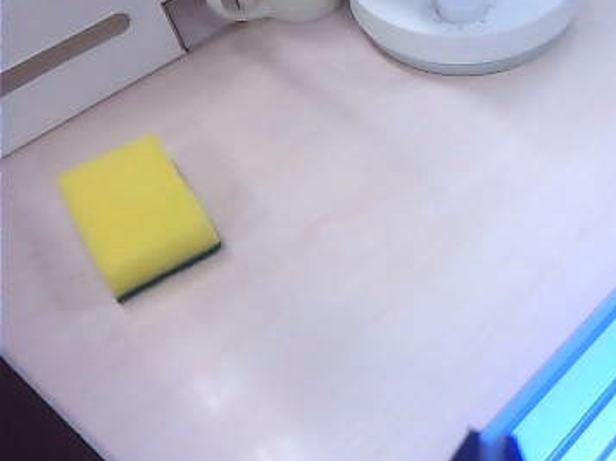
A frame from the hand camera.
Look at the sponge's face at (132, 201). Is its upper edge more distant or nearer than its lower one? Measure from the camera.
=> More distant.
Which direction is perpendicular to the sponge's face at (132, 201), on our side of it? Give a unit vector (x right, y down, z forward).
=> x=-0.21, y=-0.56, z=-0.80
